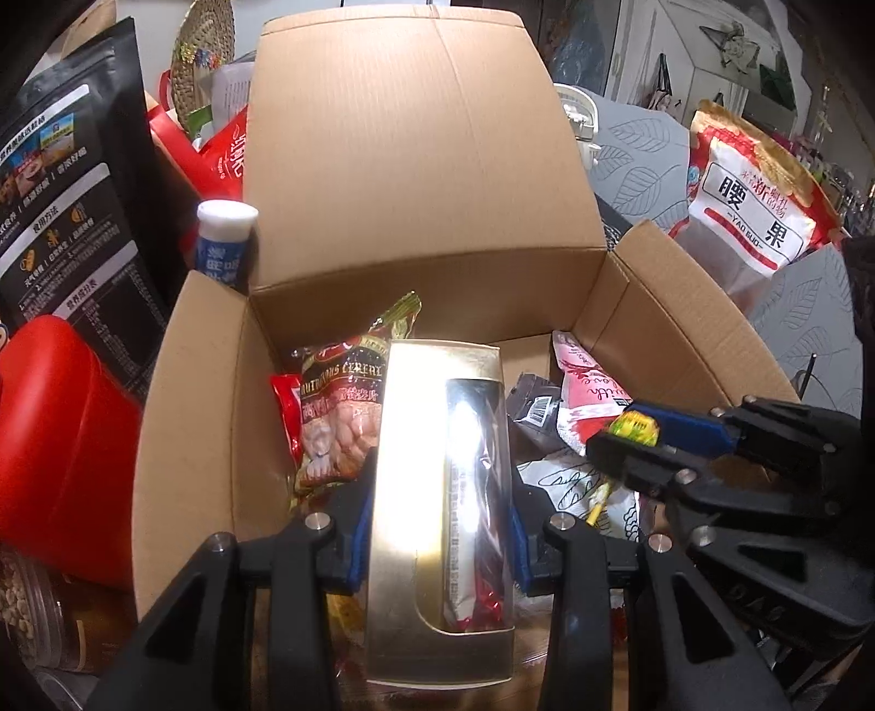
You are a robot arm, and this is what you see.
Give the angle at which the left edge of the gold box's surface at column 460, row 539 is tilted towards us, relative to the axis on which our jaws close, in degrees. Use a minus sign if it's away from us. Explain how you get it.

Normal (right, down, forward): (0.23, -0.53, -0.82)
Line between the fingertips: (1.00, 0.01, 0.02)
Result: 12

